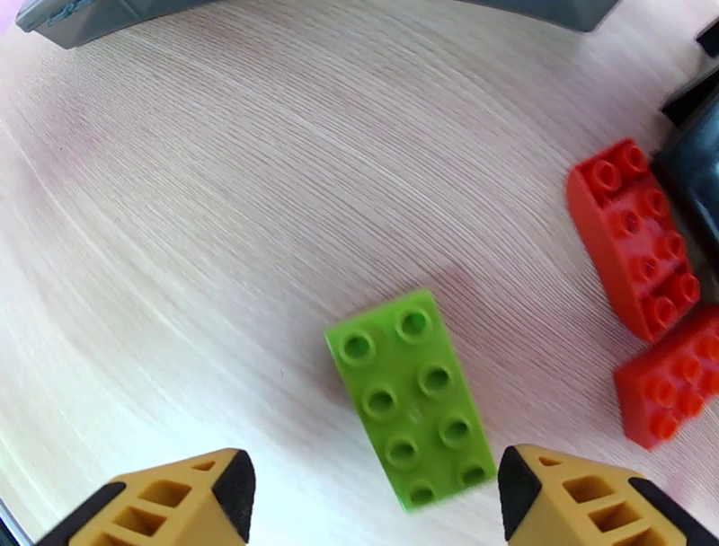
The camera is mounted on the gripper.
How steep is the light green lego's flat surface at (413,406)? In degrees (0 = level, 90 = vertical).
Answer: 2 degrees
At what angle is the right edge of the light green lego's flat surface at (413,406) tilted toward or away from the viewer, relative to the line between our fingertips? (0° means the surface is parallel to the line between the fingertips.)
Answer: 4 degrees toward
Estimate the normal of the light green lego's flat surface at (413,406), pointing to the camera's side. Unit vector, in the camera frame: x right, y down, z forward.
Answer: [-0.10, -0.07, -0.99]
